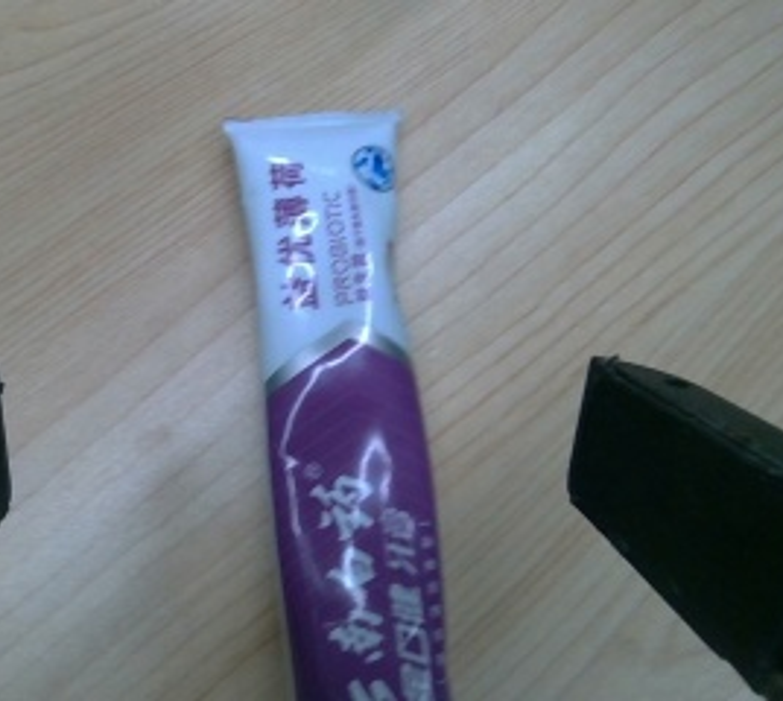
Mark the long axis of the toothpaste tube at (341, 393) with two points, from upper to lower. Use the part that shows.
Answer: (312, 107) and (371, 700)
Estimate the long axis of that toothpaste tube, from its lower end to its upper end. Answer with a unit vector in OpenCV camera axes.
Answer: [-0.11, -0.97, 0.22]
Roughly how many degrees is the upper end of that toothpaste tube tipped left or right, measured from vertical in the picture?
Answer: Left by 6 degrees
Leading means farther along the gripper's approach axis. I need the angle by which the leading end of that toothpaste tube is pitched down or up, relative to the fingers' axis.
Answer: Up by 59 degrees
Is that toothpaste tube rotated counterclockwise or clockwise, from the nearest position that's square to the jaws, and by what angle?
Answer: Counterclockwise by 4 degrees
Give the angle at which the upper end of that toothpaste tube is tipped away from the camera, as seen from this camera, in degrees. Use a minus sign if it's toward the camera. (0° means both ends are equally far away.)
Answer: 11
